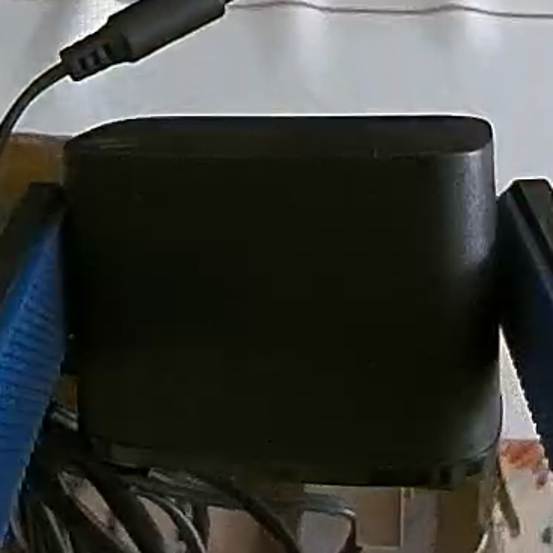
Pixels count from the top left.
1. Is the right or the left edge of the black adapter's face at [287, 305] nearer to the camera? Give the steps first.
Normal (right, down, forward): (-0.18, 0.28, -0.94)
Result: the right edge
